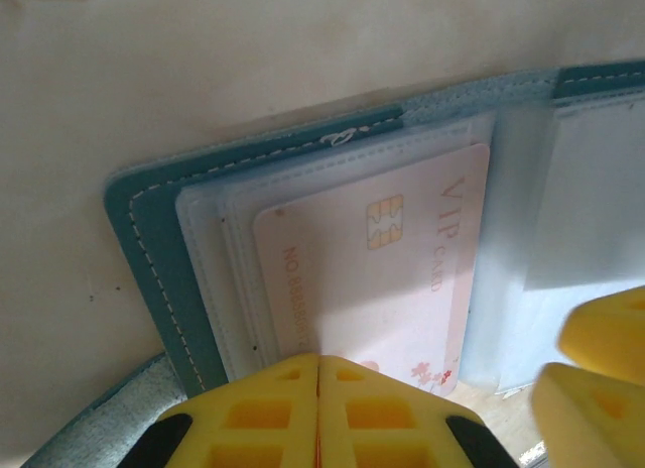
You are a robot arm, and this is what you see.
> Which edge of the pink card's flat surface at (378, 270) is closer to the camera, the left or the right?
The left edge
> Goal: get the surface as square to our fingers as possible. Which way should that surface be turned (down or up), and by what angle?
Turn it 4° up
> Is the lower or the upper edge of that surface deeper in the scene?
The lower edge
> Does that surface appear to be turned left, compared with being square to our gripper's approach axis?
No
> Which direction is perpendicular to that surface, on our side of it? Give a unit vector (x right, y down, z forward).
[0.40, 0.47, -0.79]
